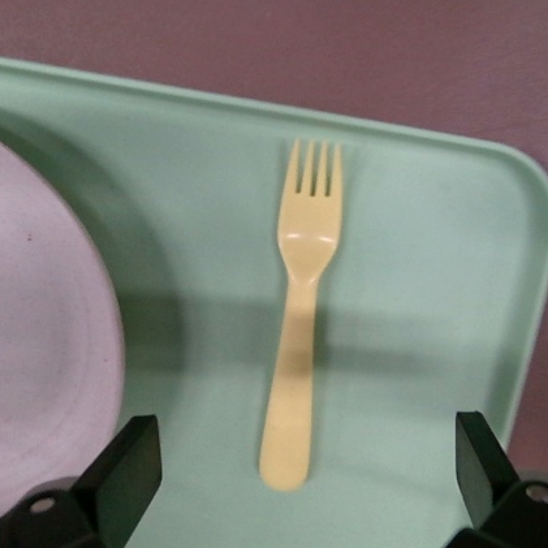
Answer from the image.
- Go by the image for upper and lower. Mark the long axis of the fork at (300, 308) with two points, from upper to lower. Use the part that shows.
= (317, 142) and (282, 490)
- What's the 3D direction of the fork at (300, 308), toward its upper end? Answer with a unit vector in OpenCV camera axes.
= x=0.08, y=-0.96, z=-0.27
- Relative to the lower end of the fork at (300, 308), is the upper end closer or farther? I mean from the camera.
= closer
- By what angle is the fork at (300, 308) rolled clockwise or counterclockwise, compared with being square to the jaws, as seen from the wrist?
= 7° clockwise
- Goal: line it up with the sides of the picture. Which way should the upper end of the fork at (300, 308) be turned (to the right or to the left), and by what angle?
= turn it 6° to the left
